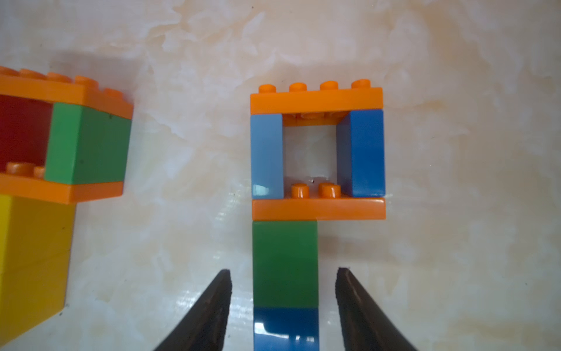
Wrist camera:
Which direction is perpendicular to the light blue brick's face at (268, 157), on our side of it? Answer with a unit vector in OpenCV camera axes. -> (-0.07, 0.01, -1.00)
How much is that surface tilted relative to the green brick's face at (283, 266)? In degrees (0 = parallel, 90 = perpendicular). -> 3 degrees
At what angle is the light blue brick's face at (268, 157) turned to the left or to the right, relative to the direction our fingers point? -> To the left by 4 degrees
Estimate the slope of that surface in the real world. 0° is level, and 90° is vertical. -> 1 degree
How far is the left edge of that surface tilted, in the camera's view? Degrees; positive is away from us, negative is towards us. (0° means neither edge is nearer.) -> 8
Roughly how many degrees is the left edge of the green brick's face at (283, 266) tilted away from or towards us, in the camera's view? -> Away from us by 1 degree
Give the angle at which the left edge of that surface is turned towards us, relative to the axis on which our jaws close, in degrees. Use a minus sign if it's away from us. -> -1
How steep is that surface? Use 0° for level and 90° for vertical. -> 3 degrees
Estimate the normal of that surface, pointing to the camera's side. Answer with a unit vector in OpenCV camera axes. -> (-0.04, -0.03, -1.00)
